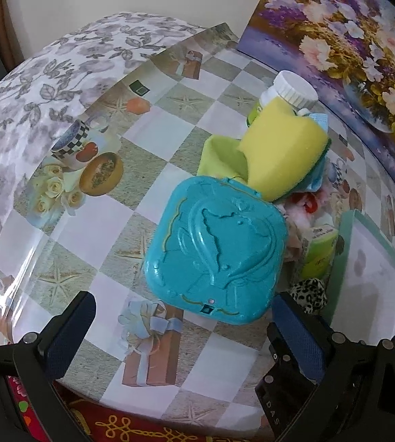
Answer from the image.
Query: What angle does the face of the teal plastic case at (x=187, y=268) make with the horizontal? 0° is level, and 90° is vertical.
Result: 4 deg
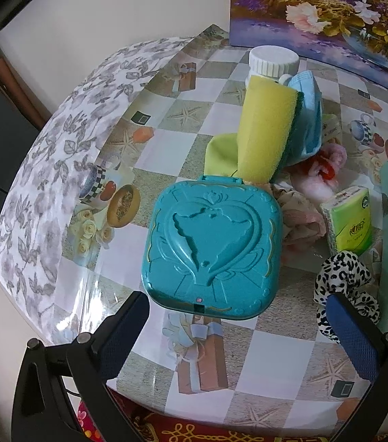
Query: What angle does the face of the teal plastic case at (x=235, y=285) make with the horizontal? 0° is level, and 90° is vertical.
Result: 4 deg
